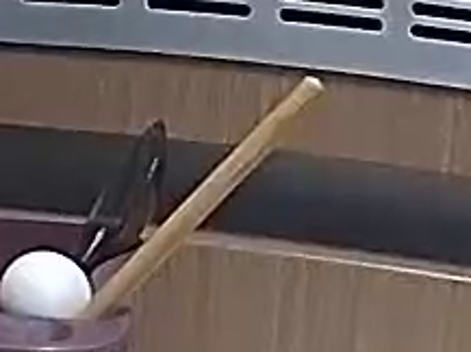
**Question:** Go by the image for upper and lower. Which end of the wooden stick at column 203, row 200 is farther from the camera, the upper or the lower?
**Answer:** Lower

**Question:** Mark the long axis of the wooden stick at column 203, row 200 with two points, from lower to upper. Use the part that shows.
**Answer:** column 86, row 321 and column 319, row 80

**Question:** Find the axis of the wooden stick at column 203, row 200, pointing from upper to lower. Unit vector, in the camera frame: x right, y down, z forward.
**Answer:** x=-0.68, y=0.71, z=0.18

